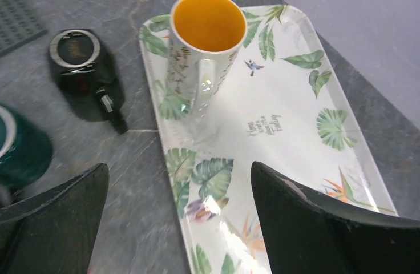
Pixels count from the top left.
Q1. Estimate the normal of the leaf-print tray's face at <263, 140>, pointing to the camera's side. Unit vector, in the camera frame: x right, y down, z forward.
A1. x=0.23, y=-0.30, z=-0.93

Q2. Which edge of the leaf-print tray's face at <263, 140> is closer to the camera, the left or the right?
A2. Left.

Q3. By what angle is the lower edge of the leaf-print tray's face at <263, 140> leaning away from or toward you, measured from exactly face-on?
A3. Toward by 18 degrees.

